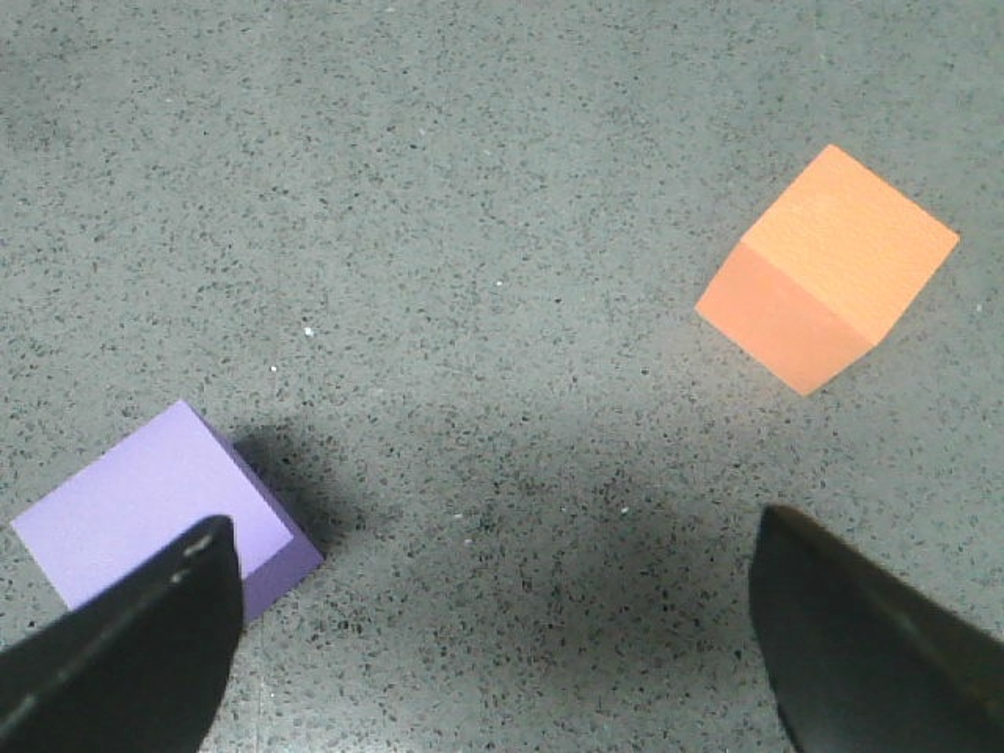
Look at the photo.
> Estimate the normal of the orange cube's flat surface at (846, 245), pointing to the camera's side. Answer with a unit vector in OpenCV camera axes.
x=0.06, y=-0.33, z=-0.94
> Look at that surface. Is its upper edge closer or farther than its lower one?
Farther.
